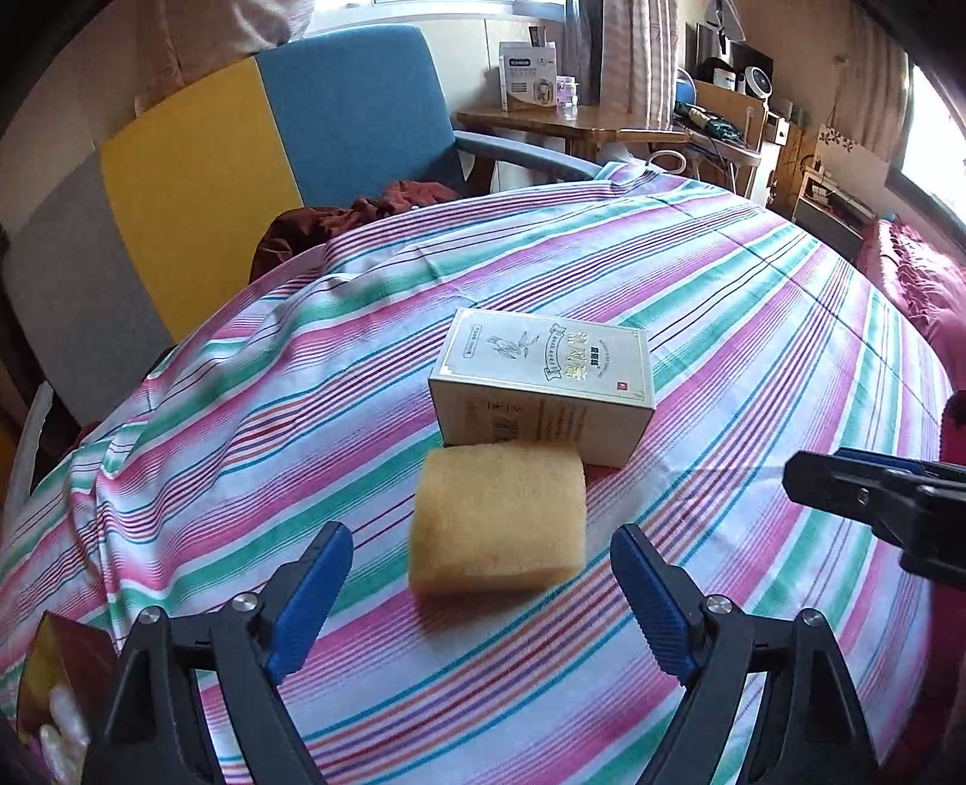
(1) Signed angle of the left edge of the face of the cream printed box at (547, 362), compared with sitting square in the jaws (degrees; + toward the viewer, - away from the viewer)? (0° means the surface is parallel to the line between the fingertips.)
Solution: -4
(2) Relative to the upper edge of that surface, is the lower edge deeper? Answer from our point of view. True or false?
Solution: False
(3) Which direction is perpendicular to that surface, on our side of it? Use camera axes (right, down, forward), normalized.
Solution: (-0.06, -0.63, -0.78)
